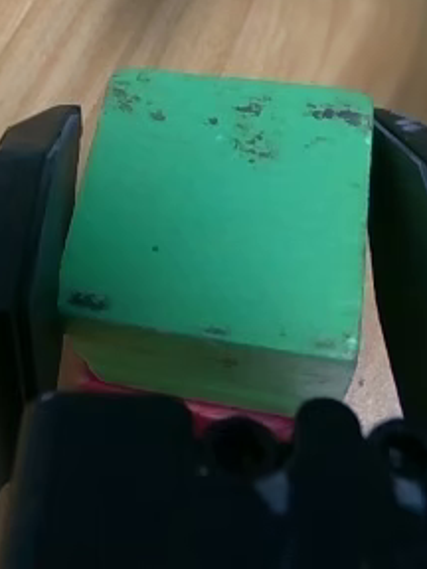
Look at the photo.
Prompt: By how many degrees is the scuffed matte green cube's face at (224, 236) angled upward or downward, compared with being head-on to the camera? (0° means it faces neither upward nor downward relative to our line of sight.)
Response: 22 degrees up.

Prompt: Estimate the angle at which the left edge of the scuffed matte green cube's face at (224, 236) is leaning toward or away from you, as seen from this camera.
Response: 1 degree away.

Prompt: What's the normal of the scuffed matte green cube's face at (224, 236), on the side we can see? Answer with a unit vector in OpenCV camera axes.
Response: (-0.02, -0.31, -0.95)

